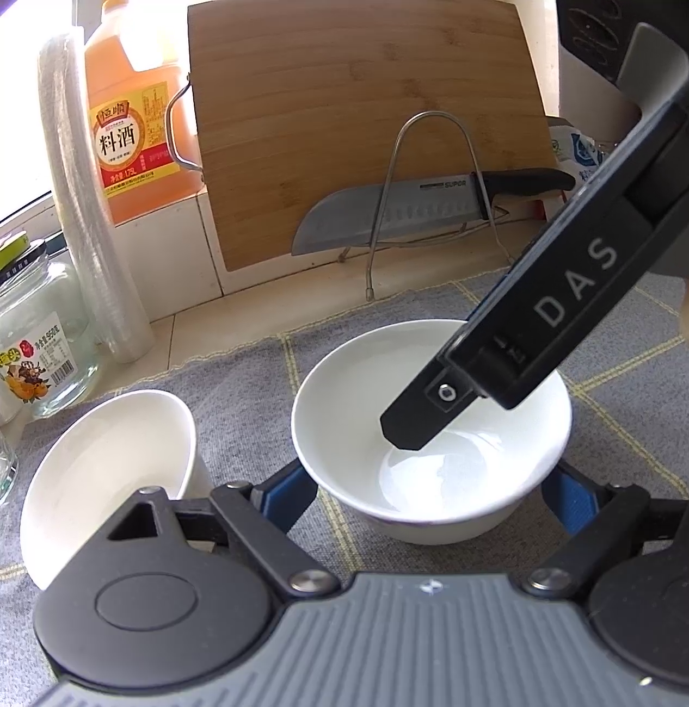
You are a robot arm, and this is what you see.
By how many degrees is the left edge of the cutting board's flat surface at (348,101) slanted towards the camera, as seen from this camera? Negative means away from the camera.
18
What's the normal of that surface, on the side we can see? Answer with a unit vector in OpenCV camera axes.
[0.28, 0.20, -0.94]
